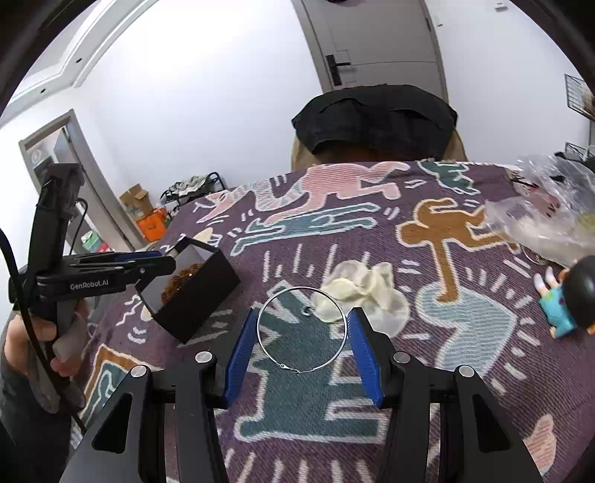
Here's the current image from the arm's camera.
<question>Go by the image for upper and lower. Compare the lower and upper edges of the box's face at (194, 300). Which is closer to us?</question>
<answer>upper</answer>
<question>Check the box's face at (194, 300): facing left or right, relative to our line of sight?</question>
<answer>right</answer>
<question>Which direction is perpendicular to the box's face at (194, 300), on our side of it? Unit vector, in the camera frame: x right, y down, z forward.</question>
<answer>x=0.78, y=0.19, z=-0.60</answer>
